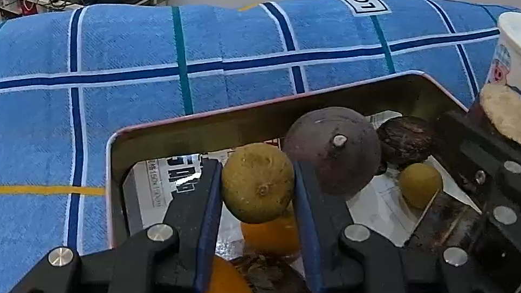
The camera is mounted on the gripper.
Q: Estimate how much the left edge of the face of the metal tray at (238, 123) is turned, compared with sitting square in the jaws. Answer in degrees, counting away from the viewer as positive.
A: -18
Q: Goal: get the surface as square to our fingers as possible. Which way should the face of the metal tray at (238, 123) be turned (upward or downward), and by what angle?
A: Turn it 29° upward.
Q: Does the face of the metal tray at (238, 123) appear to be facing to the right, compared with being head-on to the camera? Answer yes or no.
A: Yes.
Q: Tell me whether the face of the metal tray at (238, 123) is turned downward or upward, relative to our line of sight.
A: Downward.
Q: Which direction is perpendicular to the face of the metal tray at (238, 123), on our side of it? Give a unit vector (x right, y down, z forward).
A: x=0.33, y=0.78, z=-0.54
